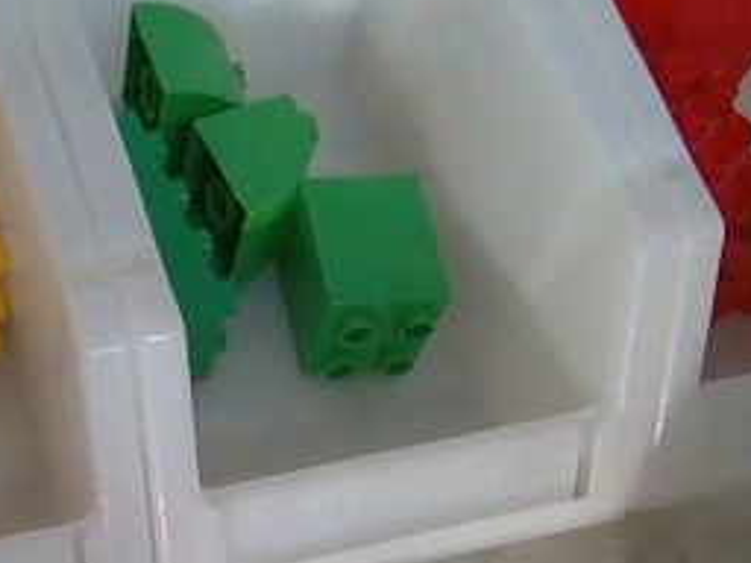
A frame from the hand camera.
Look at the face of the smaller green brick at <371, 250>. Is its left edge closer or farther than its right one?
closer
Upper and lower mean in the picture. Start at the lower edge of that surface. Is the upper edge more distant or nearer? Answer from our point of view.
more distant
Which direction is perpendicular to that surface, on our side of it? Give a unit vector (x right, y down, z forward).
[0.31, -0.61, -0.73]
